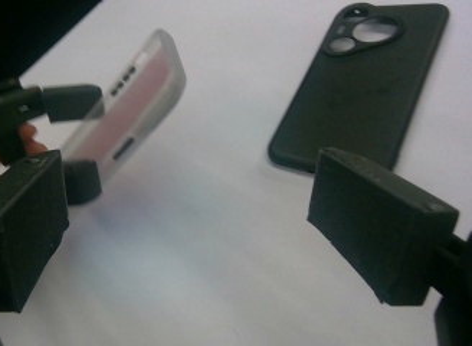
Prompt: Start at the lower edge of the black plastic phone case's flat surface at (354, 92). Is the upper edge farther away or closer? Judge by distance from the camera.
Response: farther away

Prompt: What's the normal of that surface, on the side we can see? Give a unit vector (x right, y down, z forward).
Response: x=-0.23, y=-0.52, z=-0.83

